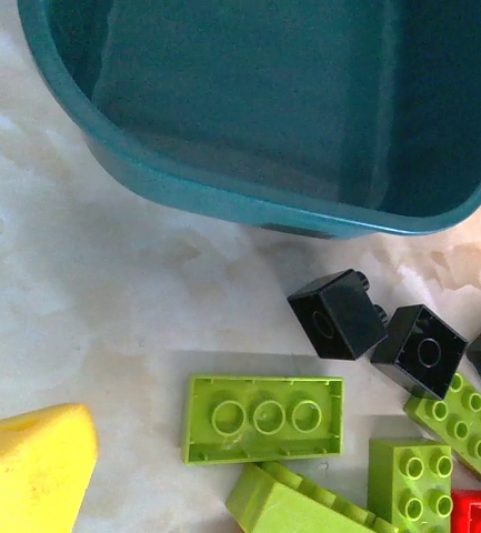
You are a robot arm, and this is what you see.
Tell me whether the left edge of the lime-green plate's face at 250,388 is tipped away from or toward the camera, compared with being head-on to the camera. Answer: Toward the camera
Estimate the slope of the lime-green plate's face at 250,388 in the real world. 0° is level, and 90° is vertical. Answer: 1°
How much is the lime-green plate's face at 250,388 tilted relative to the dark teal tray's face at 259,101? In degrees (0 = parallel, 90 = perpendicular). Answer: 2°
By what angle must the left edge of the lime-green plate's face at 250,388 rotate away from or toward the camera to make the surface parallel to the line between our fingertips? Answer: Turn it 26° away from the camera
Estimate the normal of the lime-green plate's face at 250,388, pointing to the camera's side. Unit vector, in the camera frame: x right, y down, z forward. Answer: [0.30, -0.14, -0.94]
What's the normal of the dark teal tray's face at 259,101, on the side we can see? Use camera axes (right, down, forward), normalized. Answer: [0.26, -0.15, -0.95]
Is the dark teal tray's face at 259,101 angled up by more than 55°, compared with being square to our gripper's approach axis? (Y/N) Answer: N
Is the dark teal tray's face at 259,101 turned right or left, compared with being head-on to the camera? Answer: Right
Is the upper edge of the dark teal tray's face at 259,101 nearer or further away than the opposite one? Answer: Further away
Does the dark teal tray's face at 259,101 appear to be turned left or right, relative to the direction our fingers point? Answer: Right
